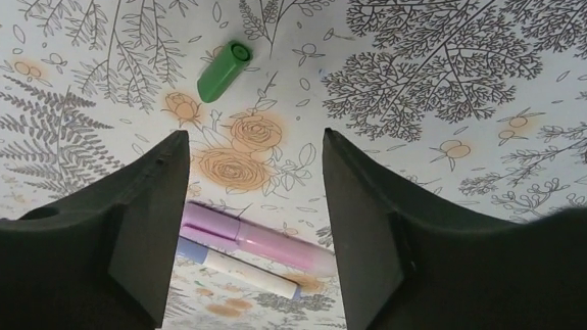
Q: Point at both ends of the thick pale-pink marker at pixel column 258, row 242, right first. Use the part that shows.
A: column 337, row 266 and column 181, row 218
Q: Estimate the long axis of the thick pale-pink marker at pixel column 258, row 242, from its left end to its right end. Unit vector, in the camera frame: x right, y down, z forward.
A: [0.89, 0.30, 0.34]
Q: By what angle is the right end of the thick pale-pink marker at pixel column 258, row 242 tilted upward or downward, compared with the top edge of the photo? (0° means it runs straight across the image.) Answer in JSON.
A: {"direction": "down", "degrees": 17}
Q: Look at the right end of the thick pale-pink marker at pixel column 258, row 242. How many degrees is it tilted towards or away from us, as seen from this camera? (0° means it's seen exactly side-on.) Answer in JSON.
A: {"direction": "away", "degrees": 19}
